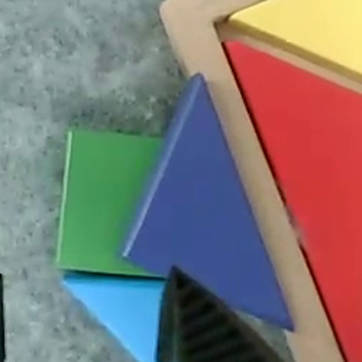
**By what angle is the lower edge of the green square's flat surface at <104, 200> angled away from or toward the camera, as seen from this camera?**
6° toward the camera

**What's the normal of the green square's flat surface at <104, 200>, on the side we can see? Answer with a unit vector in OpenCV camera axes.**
(0.24, -0.14, -0.96)

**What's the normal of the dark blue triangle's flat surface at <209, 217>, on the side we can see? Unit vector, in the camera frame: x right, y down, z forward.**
(0.26, -0.04, -0.96)

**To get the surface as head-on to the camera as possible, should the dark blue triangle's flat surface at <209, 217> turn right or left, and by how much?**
turn it 18° left

